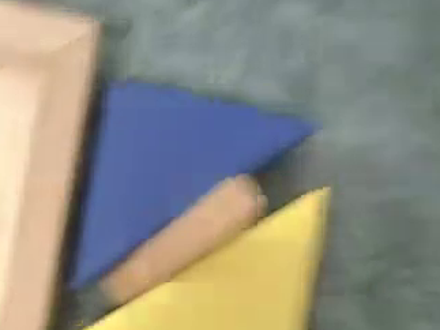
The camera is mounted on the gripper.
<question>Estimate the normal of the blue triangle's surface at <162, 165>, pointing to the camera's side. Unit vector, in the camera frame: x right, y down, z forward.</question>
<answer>(0.08, -0.16, -0.98)</answer>
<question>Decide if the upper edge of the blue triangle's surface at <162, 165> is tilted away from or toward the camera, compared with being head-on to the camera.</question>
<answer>Away.</answer>
